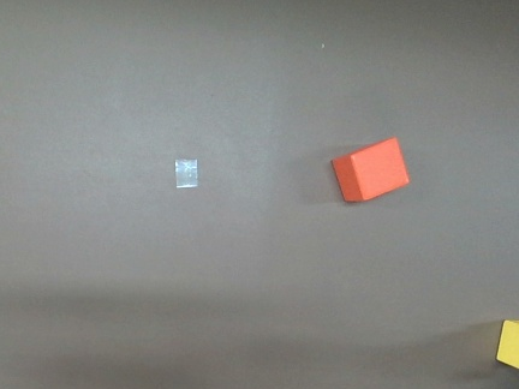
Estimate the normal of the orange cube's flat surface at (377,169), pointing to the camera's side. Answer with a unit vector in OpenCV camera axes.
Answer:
(0.21, 0.04, -0.98)
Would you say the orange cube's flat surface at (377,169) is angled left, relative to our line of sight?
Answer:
no
